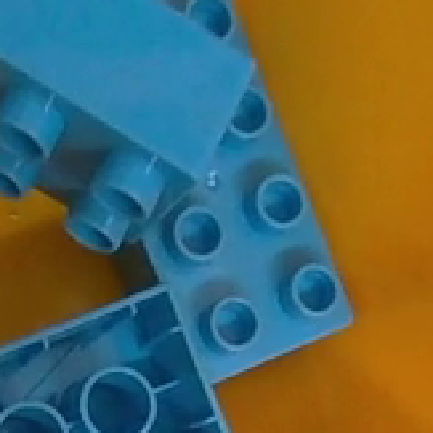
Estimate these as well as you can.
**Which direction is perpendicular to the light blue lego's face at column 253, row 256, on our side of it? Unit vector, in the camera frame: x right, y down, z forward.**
(0.33, -0.26, -0.91)

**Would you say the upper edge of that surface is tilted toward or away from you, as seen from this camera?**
away

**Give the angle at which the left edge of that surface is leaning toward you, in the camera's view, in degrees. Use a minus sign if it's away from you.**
22

